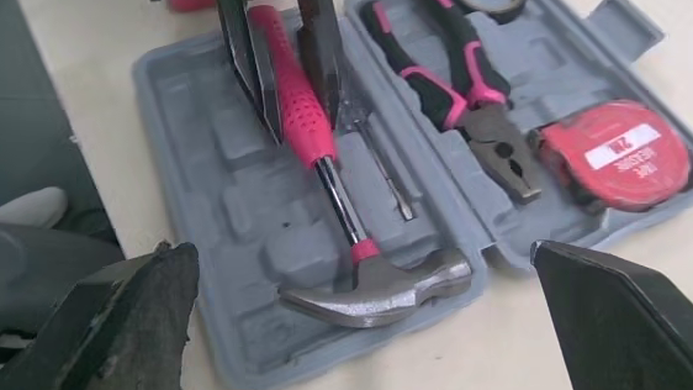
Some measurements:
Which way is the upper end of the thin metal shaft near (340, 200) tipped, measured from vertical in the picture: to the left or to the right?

left

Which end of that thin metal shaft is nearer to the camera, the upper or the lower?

lower

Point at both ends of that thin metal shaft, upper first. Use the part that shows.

(321, 158) and (359, 242)

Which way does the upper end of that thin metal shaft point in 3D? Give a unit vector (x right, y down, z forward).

[-0.40, -0.88, 0.27]

